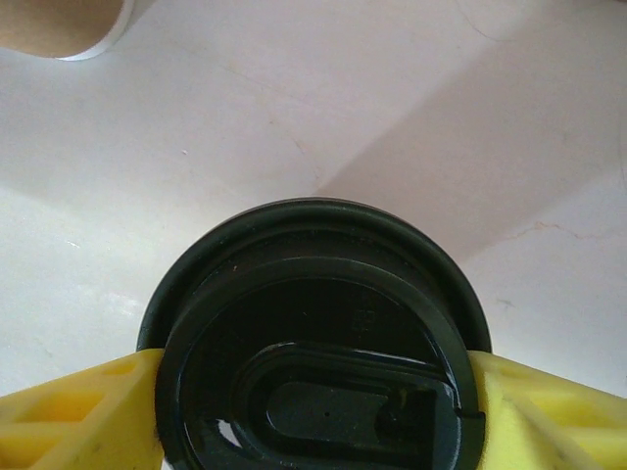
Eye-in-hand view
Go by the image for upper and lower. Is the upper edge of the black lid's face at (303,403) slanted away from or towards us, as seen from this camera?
towards
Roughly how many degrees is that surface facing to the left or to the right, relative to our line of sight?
3° left
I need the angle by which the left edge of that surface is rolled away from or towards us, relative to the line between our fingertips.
1° away
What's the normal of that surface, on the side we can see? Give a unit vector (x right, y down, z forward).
x=-0.03, y=0.12, z=-0.99
